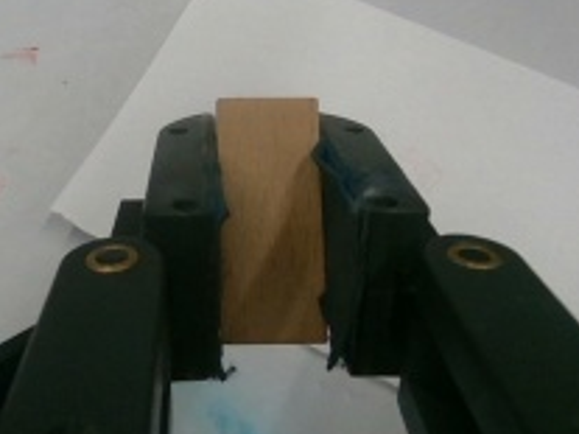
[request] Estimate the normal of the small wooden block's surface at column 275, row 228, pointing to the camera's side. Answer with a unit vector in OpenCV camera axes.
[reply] (0.11, 0.00, -0.99)
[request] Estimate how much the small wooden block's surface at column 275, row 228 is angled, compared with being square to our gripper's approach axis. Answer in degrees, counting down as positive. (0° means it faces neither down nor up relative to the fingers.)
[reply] -18
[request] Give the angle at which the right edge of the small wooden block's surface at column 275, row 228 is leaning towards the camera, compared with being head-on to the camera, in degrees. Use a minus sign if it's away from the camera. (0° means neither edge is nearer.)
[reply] -5
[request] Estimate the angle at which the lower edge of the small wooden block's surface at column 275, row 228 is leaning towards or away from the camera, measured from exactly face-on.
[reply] 1 degree away
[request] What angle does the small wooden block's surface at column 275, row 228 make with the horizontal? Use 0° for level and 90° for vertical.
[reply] 17 degrees
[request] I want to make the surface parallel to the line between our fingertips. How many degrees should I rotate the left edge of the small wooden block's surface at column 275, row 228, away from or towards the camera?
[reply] turn it 1 degree away from the camera
